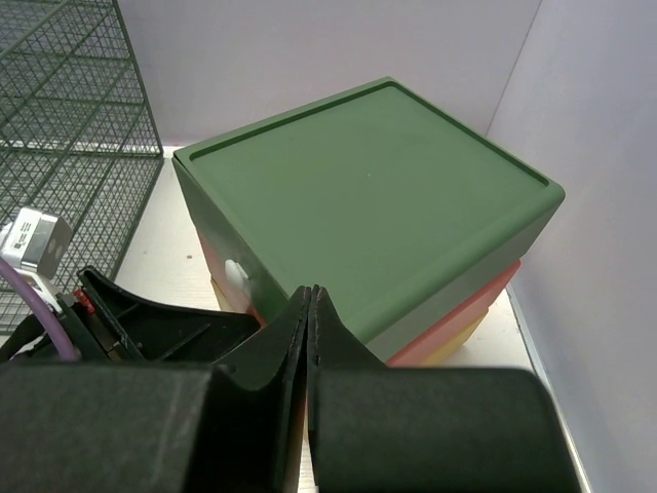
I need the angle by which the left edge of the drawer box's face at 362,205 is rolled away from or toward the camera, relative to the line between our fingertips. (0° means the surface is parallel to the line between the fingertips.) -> 2 degrees toward the camera
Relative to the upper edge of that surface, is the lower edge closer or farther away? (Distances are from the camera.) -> closer
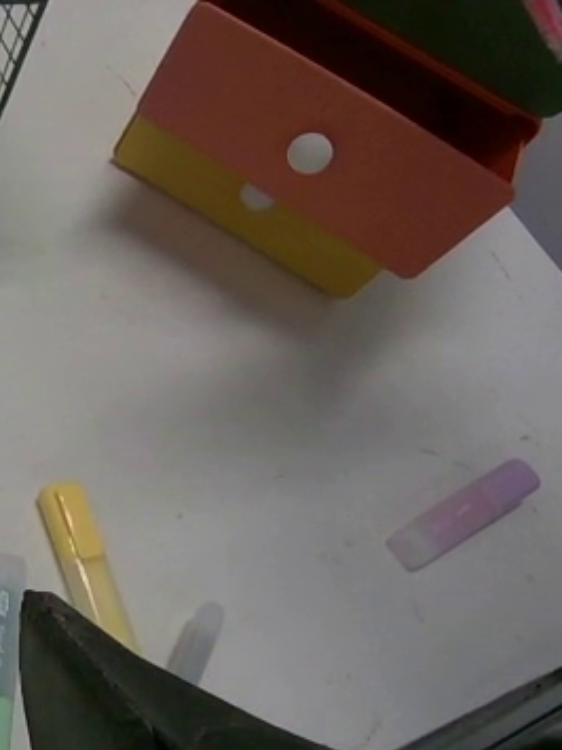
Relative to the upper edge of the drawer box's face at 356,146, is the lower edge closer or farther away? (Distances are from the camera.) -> farther away
